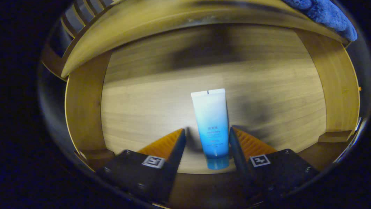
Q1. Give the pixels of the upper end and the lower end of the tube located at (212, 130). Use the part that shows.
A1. (206, 90) and (218, 169)

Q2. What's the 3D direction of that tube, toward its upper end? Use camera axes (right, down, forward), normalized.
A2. x=-0.13, y=-0.99, z=-0.08

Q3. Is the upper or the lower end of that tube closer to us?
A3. Upper

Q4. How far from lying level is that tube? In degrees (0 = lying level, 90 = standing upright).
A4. 11 degrees

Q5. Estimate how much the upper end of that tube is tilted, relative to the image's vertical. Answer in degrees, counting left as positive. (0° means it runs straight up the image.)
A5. 9

